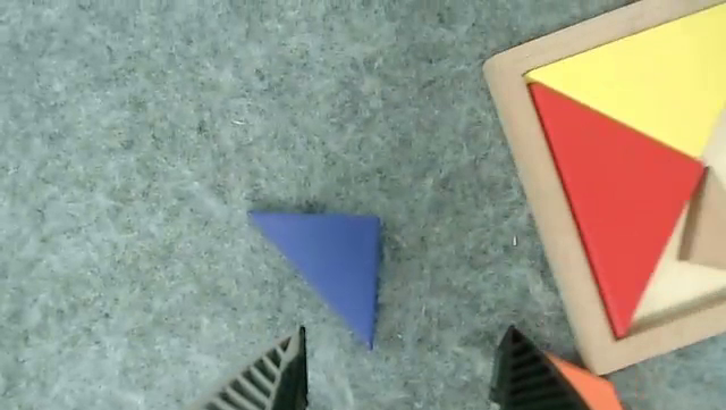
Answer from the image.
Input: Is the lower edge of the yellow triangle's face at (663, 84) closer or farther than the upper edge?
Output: closer
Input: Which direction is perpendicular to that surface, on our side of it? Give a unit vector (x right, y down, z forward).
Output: x=0.00, y=-0.13, z=-0.99
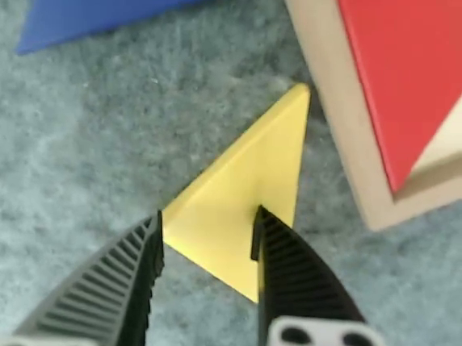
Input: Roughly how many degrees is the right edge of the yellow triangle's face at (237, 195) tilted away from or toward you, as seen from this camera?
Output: 12 degrees away
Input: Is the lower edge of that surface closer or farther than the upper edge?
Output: farther
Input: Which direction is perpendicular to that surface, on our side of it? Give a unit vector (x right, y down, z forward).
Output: x=0.16, y=0.44, z=-0.88
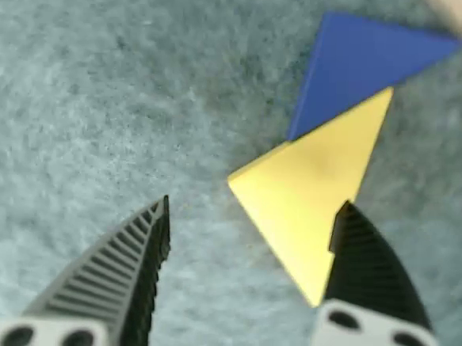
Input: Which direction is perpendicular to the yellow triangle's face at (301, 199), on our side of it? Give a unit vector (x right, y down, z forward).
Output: x=-0.06, y=0.26, z=-0.96
